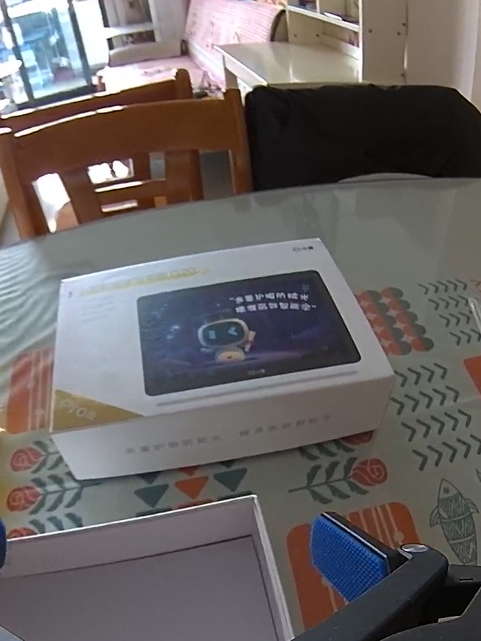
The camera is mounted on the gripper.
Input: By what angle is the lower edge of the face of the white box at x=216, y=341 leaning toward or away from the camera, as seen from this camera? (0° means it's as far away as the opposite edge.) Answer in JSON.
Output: {"direction": "toward", "degrees": 44}
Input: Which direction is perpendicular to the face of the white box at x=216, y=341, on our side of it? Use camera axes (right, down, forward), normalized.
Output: (-0.03, -0.72, -0.69)
